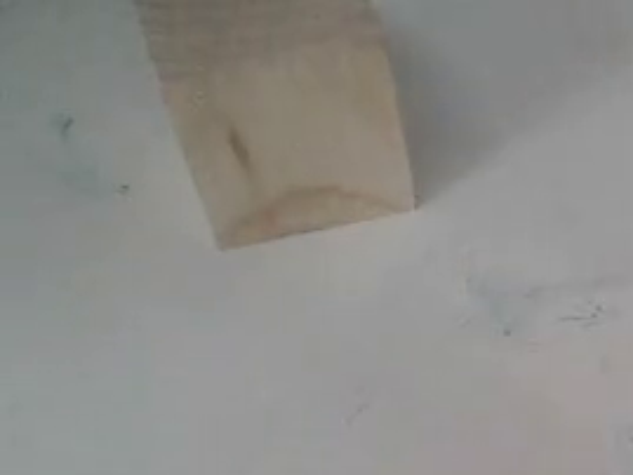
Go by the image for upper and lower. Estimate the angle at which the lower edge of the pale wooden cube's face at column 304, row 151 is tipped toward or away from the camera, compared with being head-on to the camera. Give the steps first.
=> Normal (right, down, forward): x=0.30, y=0.68, z=-0.67
Result: 42° away from the camera
